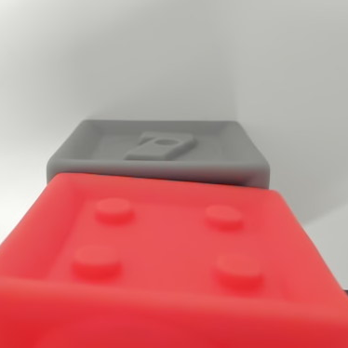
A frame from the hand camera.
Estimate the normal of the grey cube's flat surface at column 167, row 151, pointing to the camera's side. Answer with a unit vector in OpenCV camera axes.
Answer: (0.00, -0.96, -0.29)
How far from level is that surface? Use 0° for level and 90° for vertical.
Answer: 90°
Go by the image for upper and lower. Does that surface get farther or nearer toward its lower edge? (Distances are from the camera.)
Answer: Nearer
